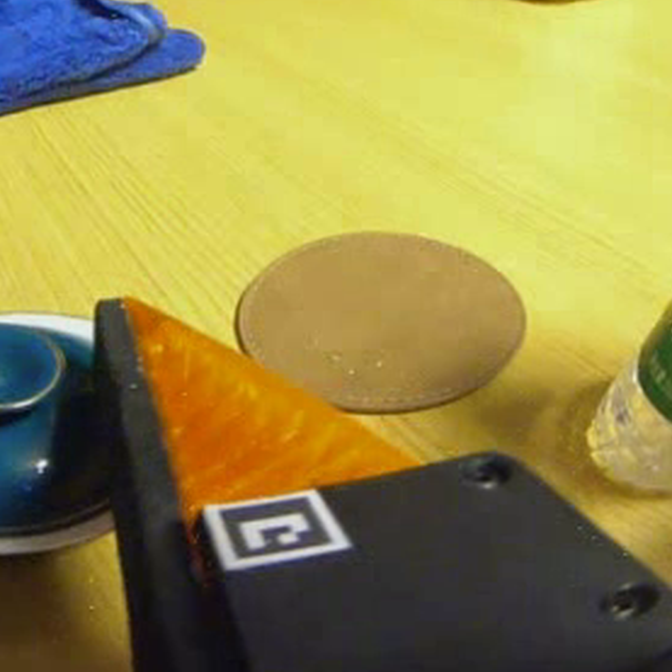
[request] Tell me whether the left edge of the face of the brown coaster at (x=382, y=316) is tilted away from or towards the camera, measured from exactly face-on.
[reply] Towards.
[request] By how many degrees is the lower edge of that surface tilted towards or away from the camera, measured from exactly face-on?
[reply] Towards by 45°.
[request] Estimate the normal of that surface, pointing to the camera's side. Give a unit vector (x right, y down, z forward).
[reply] (0.14, -0.68, -0.72)
